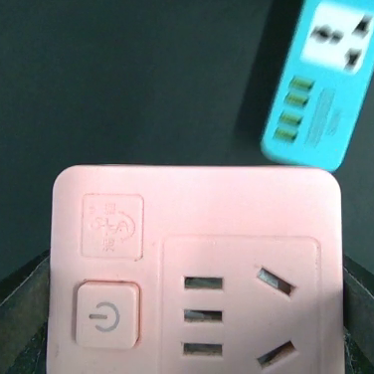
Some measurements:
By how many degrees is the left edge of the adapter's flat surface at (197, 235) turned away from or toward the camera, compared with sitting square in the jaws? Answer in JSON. {"direction": "away", "degrees": 2}
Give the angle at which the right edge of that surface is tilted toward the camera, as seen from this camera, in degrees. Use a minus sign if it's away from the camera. 2
